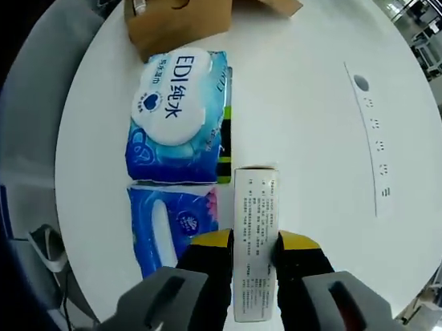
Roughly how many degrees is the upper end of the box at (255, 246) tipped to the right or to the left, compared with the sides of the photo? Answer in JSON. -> {"direction": "none", "degrees": 0}
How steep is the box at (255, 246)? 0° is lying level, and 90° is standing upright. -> 0°.
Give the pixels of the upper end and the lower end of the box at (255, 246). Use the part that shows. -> (255, 167) and (255, 322)
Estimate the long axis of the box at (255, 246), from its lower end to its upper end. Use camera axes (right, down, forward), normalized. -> (0.03, -0.99, 0.11)
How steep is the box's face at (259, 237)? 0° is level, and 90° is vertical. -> 3°.
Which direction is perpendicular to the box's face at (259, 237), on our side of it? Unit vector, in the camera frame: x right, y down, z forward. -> (-0.06, -0.14, -0.99)
